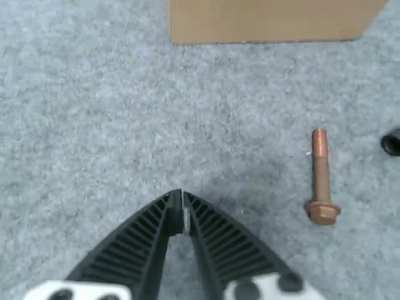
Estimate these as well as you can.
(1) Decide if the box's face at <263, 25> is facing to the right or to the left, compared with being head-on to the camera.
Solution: To the right.
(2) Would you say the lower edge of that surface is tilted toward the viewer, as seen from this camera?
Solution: Nope.
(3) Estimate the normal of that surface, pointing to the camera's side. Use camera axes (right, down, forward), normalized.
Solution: (0.12, 0.88, -0.46)
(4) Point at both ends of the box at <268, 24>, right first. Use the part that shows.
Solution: <382, 23> and <168, 25>
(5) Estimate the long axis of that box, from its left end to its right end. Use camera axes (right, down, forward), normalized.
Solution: (0.99, -0.07, 0.12)
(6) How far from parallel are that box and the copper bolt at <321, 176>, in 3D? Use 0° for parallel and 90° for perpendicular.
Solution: 71 deg.
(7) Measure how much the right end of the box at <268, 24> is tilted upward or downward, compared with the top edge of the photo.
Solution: Upward by 1 deg.
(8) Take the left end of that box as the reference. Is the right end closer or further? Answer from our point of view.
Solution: Further.
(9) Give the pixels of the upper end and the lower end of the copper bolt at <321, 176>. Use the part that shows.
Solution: <318, 129> and <324, 225>
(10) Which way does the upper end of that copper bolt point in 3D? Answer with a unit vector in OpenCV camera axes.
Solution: (0.21, -0.79, 0.58)
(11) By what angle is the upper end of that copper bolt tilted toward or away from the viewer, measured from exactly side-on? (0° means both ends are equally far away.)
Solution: Away from the viewer by 34 deg.
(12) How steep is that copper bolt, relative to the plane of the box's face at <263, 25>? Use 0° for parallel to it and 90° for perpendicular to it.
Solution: 69 deg.
